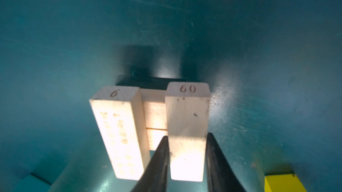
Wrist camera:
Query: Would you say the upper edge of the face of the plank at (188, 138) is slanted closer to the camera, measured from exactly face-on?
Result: yes
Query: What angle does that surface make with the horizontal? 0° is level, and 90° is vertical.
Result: 0°
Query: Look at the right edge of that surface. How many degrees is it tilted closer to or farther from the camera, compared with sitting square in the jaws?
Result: closer by 4°
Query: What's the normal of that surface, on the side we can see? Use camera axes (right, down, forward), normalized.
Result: x=-0.14, y=0.58, z=-0.80
